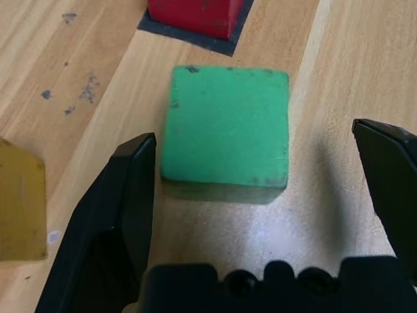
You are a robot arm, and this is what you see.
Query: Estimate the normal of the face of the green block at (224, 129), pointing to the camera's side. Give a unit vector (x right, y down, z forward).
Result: x=-0.03, y=-0.23, z=-0.97
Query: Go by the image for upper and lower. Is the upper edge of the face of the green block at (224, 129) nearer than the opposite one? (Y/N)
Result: N
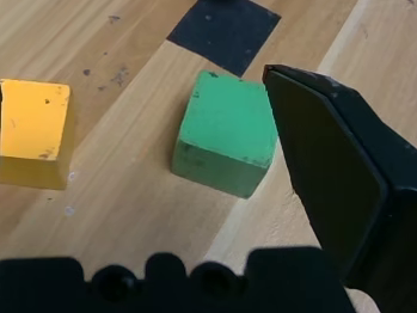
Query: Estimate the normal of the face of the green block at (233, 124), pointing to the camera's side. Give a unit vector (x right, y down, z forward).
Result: x=0.13, y=-0.39, z=-0.91
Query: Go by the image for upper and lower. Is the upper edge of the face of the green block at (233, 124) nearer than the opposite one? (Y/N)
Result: N
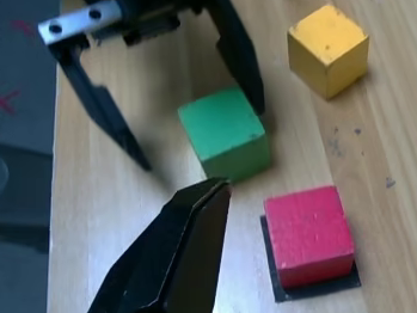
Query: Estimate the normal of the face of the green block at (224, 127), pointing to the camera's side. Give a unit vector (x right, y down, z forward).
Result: x=-0.17, y=-0.52, z=-0.84
